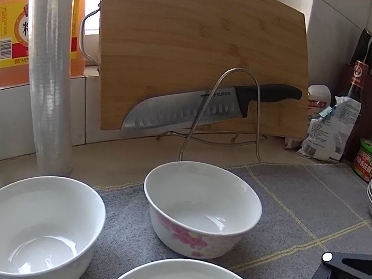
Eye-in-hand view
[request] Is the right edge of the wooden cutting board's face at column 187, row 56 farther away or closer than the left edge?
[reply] Farther away.
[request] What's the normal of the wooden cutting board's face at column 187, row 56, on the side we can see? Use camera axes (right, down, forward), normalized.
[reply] (0.44, 0.06, -0.90)
